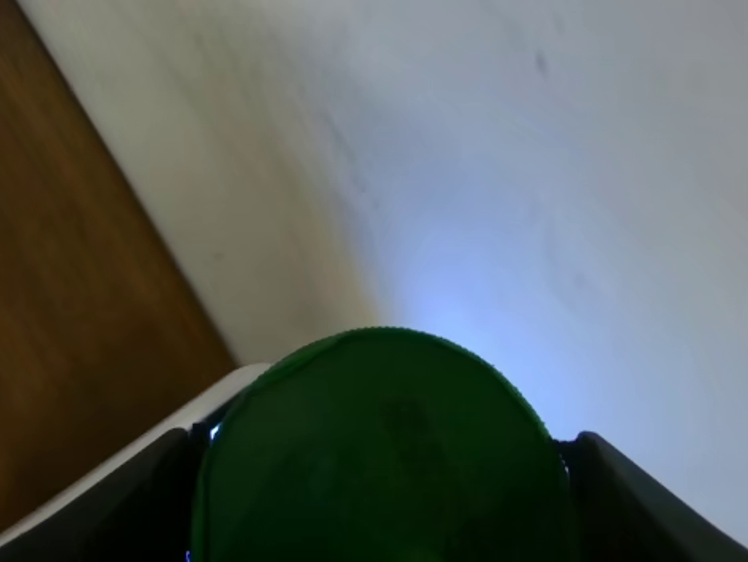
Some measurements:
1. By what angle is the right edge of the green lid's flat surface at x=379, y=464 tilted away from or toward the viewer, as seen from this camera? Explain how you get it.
Normal (right, down, forward): [0.11, -0.26, -0.96]
Result: 7 degrees away from the viewer
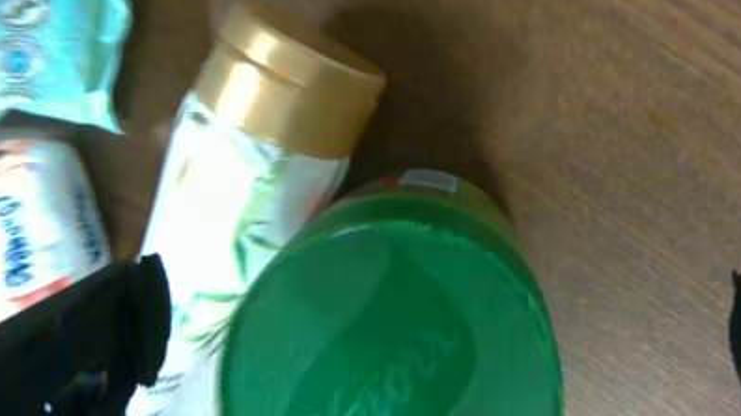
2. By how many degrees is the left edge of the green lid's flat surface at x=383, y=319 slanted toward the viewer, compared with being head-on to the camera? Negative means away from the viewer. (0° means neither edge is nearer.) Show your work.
Normal (right, down, forward): [-0.13, 0.16, -0.98]
Result: -6
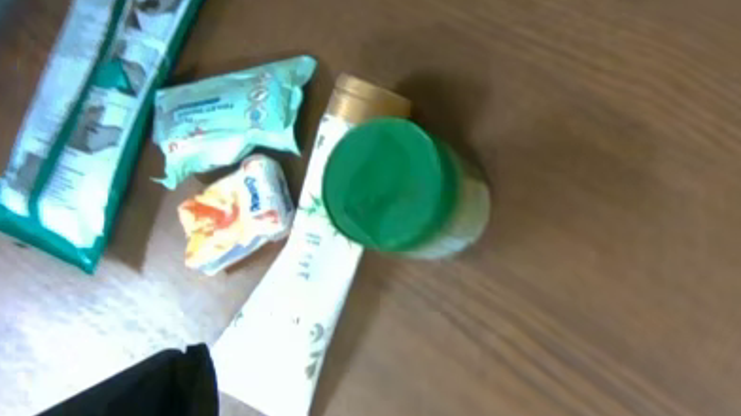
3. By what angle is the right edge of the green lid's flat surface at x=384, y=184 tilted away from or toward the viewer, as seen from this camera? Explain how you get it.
Normal (right, down, forward): [-0.45, -0.13, -0.88]
Result: 26 degrees toward the viewer
